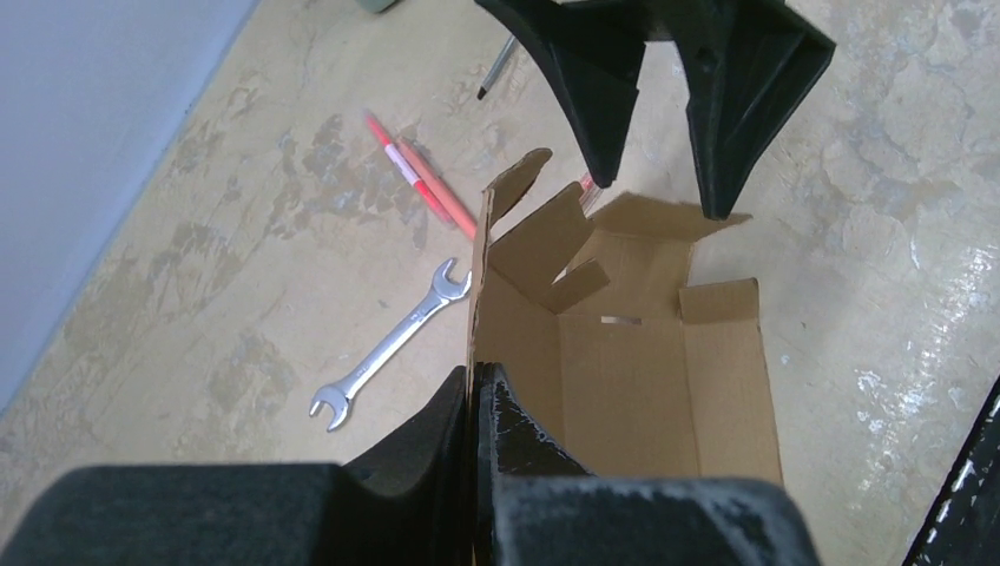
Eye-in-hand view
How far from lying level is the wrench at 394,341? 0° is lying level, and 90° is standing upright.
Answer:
1°
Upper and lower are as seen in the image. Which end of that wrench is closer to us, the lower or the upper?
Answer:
The upper end
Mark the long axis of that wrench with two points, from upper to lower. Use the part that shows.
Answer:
466,268 and 315,420
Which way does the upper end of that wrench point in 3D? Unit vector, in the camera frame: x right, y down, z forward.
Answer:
[0.71, -0.70, -0.08]
